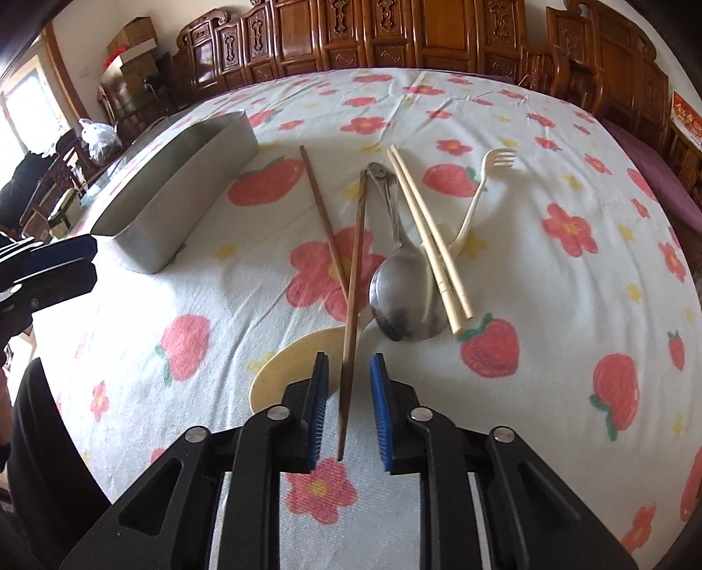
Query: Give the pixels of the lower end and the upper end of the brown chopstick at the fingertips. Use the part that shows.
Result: 339,461 and 364,170
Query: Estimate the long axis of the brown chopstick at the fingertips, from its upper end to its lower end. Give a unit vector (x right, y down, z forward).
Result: [-0.08, 0.80, -0.60]
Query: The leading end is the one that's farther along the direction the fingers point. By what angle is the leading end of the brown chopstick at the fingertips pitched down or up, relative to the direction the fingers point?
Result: 41° up
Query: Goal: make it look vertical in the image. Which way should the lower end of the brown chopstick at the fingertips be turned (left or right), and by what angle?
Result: Turn it 5° right
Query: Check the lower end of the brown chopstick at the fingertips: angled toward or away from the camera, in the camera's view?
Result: Toward
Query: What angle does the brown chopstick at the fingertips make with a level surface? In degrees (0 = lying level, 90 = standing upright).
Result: 4°
